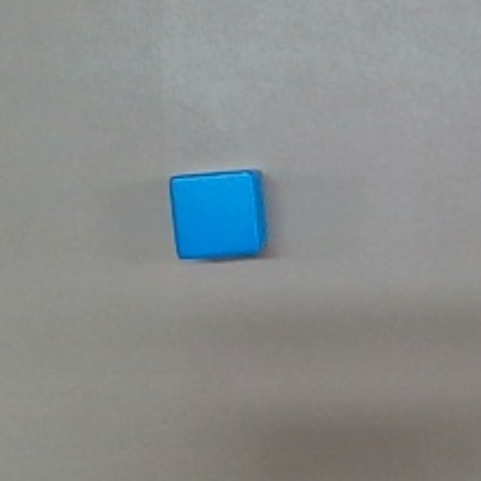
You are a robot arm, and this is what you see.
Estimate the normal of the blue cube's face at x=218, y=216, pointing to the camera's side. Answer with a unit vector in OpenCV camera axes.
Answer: [-0.13, 0.13, -0.98]
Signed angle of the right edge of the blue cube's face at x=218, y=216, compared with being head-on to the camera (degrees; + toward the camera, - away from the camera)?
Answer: 9
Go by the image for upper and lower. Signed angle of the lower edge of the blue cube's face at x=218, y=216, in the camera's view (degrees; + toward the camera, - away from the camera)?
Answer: -6
